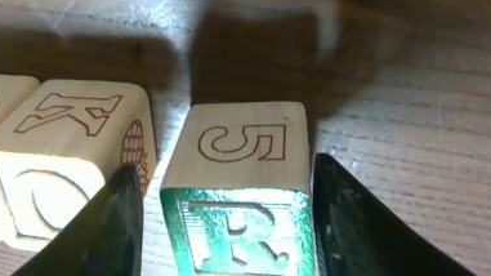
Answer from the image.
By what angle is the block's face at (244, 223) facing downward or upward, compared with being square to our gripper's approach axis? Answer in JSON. {"direction": "up", "degrees": 3}
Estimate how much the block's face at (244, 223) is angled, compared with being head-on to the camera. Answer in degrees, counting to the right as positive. -7
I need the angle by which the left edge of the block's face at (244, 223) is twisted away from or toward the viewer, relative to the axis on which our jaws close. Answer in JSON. {"direction": "away", "degrees": 7}
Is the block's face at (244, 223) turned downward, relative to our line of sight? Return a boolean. true
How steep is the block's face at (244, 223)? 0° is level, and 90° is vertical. 4 degrees
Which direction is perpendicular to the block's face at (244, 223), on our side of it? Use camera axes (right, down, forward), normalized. x=-0.07, y=0.57, z=-0.82
